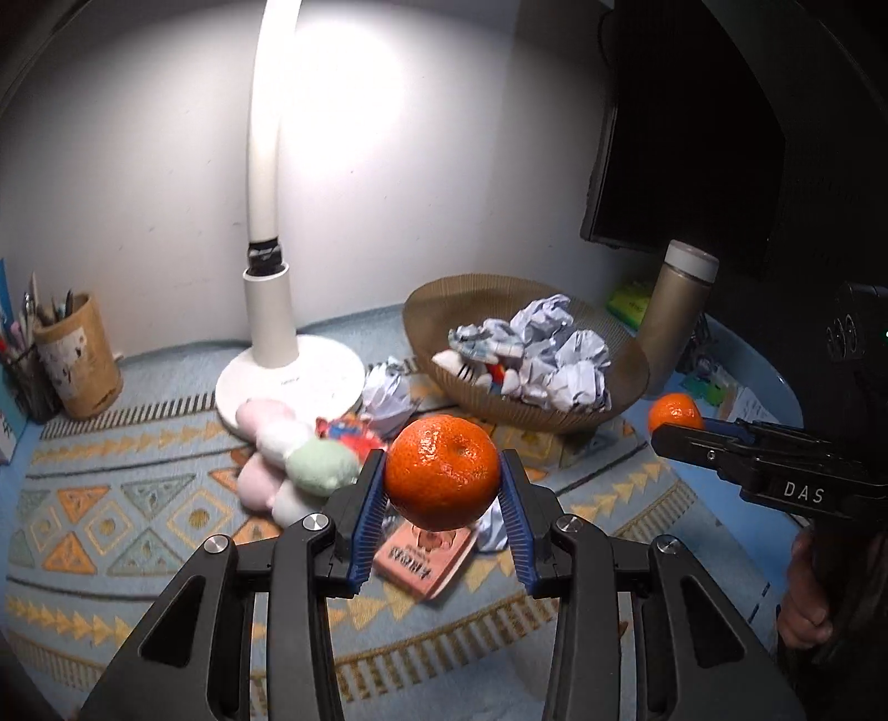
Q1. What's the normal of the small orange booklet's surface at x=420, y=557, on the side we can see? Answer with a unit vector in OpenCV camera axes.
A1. x=0.21, y=-0.76, z=-0.61

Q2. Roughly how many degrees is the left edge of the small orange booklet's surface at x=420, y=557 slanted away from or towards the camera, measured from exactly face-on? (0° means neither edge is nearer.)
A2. 9 deg towards.

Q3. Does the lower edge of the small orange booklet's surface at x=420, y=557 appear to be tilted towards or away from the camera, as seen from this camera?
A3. Towards.

